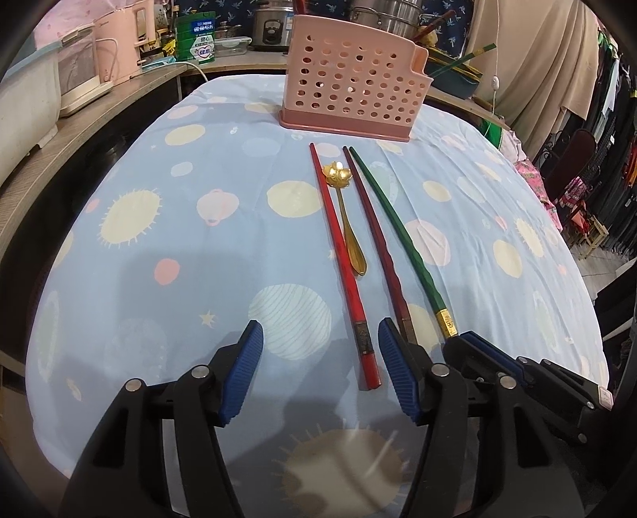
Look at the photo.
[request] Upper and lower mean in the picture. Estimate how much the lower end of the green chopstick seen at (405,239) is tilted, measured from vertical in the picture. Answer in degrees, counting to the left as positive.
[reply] -28
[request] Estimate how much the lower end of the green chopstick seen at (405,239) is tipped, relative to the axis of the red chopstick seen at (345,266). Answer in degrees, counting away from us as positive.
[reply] 3
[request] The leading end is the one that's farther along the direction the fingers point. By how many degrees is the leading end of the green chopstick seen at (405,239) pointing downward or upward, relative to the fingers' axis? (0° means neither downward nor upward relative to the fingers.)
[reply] Upward by 41 deg.
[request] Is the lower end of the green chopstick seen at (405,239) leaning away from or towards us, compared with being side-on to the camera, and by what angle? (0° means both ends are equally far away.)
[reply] Towards us by 35 deg.
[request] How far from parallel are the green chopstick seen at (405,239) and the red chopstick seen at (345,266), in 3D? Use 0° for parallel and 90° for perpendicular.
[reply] 5 deg.
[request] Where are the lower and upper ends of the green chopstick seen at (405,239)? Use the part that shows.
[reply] (451,337) and (350,147)
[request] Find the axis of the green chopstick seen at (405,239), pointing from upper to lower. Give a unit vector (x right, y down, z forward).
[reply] x=0.24, y=0.81, z=-0.53
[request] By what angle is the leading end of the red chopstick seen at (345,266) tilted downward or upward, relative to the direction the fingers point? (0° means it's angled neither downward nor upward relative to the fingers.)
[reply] Upward by 41 deg.
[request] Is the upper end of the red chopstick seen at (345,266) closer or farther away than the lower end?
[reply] Farther away.
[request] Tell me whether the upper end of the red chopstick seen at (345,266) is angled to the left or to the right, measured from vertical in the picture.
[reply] To the left.
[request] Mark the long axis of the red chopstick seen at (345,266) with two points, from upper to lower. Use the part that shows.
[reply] (311,143) and (374,389)
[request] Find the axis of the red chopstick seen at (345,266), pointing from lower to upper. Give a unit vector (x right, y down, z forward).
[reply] x=-0.16, y=-0.82, z=0.55
